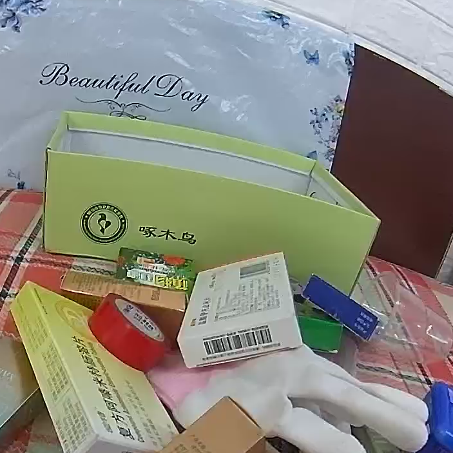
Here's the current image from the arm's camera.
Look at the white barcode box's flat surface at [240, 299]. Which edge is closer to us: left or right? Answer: the right edge
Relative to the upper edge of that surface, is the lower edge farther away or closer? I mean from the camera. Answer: closer
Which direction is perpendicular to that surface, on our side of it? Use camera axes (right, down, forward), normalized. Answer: x=-0.29, y=-0.93, z=-0.22
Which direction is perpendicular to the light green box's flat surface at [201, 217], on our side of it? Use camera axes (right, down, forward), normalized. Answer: x=0.17, y=0.42, z=-0.89
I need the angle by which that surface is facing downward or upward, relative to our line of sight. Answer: downward by 24 degrees
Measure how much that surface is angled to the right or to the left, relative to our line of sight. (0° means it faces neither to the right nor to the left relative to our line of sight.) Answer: to the right by 8 degrees
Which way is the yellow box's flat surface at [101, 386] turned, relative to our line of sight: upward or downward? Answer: upward
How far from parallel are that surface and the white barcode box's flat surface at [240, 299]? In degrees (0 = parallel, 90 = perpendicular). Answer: 58 degrees
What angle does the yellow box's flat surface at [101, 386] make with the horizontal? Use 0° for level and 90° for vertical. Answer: 31 degrees
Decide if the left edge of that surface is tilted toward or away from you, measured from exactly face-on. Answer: toward me
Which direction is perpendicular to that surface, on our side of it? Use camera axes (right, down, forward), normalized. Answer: x=0.64, y=-0.77, z=0.01
